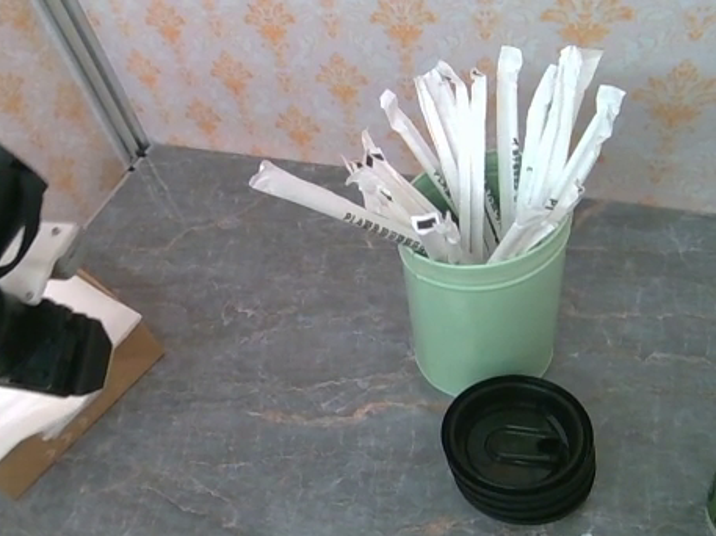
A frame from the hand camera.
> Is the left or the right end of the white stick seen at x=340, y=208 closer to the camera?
left
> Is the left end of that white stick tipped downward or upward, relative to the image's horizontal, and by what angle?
23° up
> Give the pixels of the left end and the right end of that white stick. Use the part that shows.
x=253, y=172 and x=428, y=245
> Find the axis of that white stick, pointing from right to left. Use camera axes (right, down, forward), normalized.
[-0.63, -0.22, -0.74]
